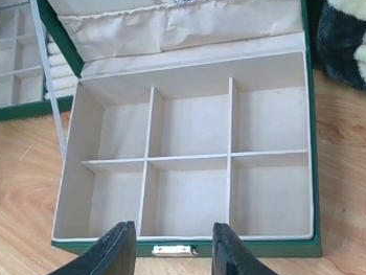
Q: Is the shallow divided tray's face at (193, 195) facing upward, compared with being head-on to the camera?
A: Yes.
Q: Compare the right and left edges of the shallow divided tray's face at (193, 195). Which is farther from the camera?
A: Left.
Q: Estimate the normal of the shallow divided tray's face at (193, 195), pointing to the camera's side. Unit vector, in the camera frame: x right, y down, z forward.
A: [-0.29, -0.41, -0.86]
